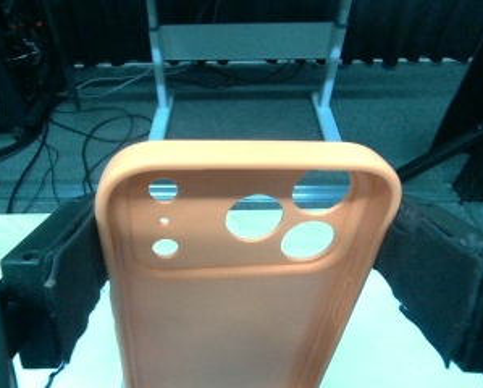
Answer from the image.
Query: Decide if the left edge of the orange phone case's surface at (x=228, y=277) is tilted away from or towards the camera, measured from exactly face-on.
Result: Towards the camera
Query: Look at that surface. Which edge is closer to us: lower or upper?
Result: The upper edge
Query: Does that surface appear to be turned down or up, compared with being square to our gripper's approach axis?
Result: Down
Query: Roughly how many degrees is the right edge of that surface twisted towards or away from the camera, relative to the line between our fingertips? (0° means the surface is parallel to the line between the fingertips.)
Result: 3° away from the camera
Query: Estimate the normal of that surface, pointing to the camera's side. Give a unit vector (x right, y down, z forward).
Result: [0.15, 0.48, -0.86]
